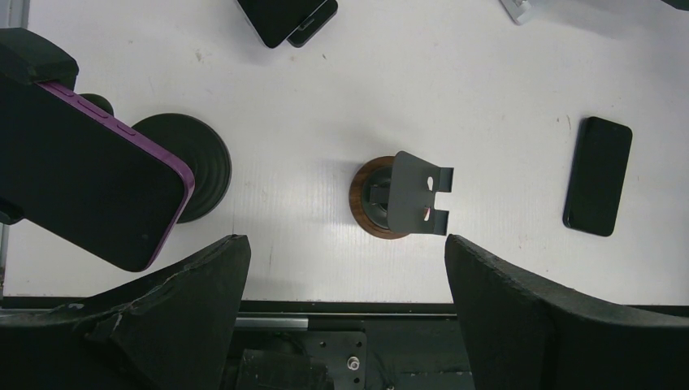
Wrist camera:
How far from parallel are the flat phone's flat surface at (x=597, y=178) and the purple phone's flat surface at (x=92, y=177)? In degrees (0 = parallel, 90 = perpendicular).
31 degrees
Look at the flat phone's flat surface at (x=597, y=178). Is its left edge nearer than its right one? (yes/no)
yes
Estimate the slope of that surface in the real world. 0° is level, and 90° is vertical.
1 degree
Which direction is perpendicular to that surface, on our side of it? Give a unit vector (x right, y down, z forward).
(0.15, -0.02, -0.99)
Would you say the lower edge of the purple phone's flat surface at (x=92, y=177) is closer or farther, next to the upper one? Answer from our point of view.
farther
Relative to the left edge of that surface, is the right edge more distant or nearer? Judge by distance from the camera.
nearer
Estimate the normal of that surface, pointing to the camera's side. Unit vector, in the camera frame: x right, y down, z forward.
(-0.09, 0.45, -0.89)
